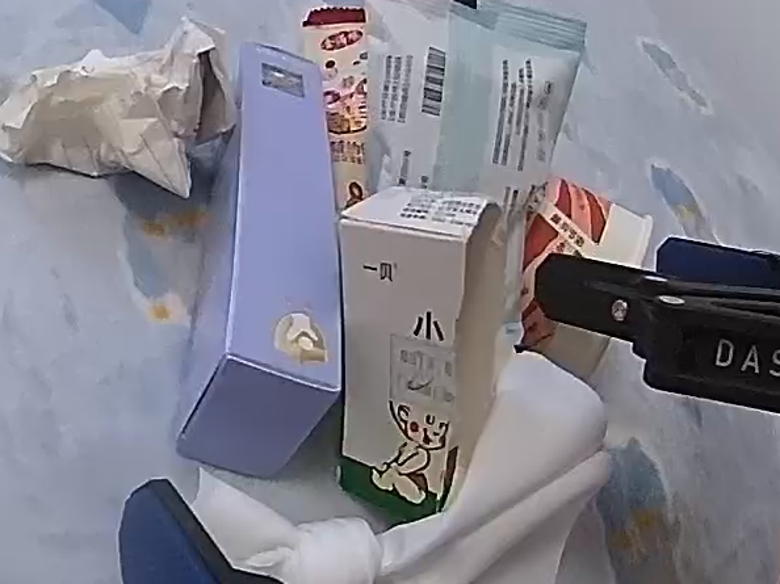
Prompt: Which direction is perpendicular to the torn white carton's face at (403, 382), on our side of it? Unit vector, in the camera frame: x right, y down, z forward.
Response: (-0.43, 0.39, -0.82)

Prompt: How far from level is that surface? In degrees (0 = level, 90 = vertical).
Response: 86°

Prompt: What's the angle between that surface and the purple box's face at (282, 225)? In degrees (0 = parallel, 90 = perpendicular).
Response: 86°

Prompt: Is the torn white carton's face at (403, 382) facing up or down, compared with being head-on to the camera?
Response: down

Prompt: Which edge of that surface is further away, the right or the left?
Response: left

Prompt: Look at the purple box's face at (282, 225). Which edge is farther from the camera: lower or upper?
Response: upper

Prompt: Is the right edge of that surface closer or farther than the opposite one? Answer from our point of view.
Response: farther

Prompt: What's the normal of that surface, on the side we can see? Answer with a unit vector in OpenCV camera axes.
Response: (0.44, -0.65, -0.62)

